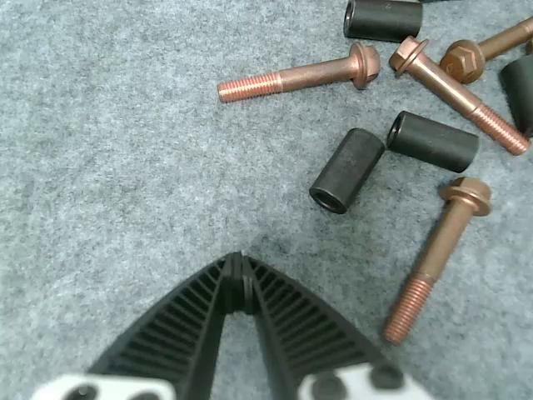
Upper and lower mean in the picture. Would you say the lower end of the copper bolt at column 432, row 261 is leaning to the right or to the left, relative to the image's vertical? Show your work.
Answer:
Ends: lower column 390, row 342; upper column 476, row 179
Result: to the left
